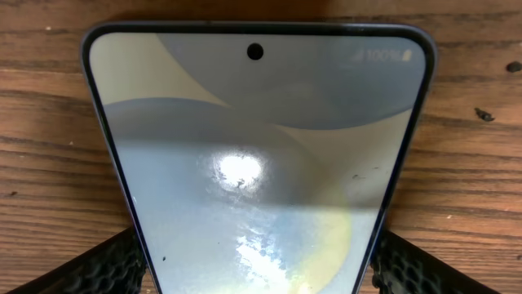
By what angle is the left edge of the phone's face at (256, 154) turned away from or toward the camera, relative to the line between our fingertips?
Away by 2°.

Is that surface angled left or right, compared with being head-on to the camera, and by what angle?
Left by 4°.

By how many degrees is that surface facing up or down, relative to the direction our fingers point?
Down by 4°.

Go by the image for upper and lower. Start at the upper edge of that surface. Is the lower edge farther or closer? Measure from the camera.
Farther.

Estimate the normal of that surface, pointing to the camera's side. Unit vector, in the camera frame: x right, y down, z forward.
(-0.05, 0.50, -0.87)

